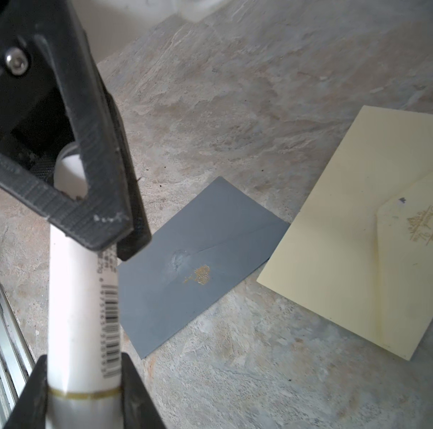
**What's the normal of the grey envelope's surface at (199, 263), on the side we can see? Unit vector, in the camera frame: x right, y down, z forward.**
(-0.05, -0.45, -0.89)

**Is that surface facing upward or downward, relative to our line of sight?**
up

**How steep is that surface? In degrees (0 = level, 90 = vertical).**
1 deg

